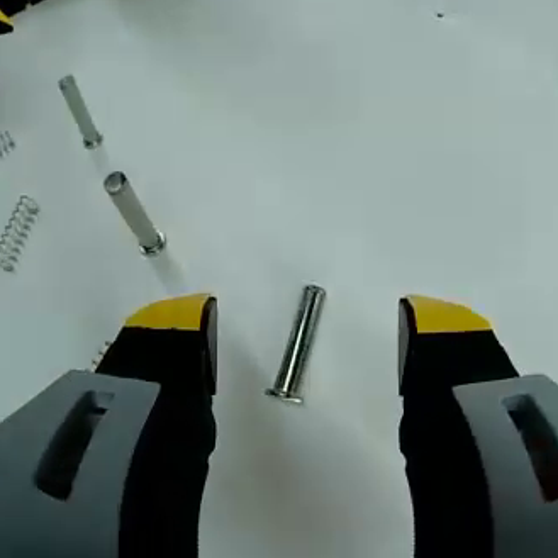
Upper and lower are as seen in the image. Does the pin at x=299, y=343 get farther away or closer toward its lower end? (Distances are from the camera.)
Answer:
closer
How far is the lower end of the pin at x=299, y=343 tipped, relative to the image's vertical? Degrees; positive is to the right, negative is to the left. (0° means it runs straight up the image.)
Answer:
-17
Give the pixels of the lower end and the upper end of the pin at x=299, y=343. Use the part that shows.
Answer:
x=281, y=400 and x=316, y=285
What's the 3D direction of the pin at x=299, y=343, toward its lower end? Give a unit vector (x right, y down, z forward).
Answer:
(-0.29, 0.89, -0.36)
